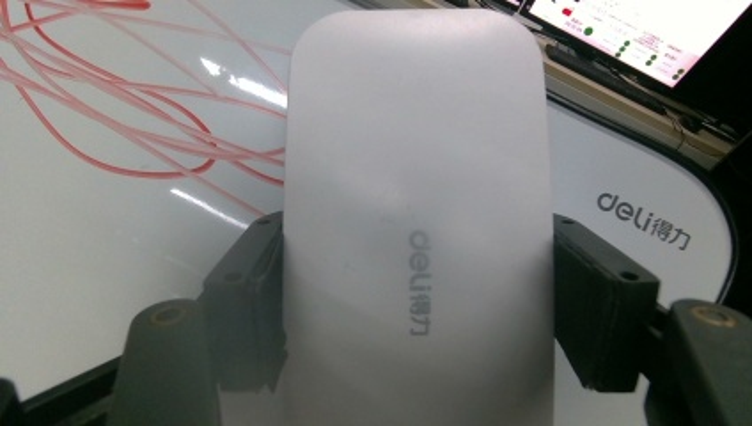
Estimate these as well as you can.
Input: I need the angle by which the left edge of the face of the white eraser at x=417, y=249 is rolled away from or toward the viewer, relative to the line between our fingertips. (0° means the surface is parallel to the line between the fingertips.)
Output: away by 1°
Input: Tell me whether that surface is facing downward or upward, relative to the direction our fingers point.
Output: up
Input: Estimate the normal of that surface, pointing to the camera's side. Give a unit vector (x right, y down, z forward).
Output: (-0.01, -0.06, -1.00)
